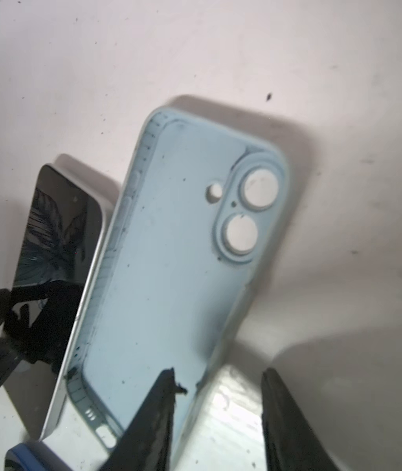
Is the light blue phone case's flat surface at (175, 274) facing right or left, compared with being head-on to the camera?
Left
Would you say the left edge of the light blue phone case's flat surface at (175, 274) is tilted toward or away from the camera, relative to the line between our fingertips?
Away
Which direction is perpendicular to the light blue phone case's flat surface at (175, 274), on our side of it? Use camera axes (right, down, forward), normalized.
x=-0.54, y=0.01, z=-0.84
